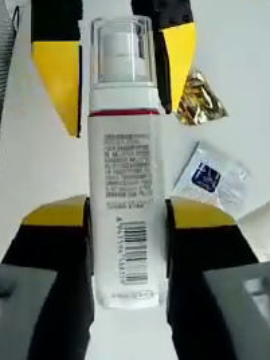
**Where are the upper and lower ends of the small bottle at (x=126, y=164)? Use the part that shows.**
(x=124, y=16) and (x=130, y=308)

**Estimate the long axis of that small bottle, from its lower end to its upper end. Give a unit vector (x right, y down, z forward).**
(-0.02, -0.99, -0.11)

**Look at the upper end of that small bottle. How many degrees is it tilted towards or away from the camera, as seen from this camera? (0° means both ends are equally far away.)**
towards by 4 degrees

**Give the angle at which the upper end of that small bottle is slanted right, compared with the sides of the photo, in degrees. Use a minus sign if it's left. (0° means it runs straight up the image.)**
-1

